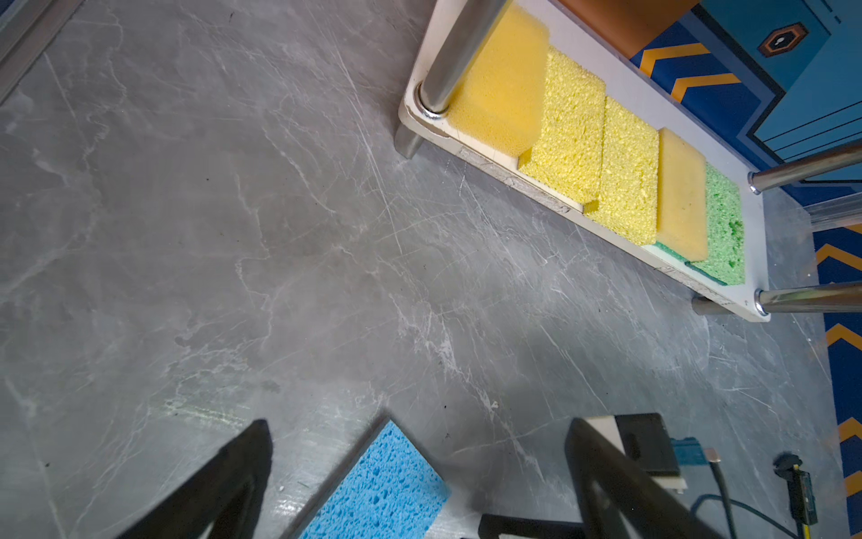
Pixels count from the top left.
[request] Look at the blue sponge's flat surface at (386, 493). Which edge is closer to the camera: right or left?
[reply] the left edge
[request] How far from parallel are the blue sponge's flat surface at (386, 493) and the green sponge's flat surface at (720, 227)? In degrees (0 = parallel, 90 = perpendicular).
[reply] 1 degree
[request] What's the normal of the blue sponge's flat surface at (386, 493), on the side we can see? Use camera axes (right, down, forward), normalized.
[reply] [0.41, -0.17, -0.90]
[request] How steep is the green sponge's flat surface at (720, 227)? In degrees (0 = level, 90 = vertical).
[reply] 0 degrees
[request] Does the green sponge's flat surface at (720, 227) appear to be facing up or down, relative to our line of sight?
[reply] up
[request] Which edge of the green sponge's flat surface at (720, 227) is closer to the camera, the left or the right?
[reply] the left edge
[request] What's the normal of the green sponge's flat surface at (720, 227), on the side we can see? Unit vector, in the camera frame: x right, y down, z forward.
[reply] [0.41, -0.16, -0.90]
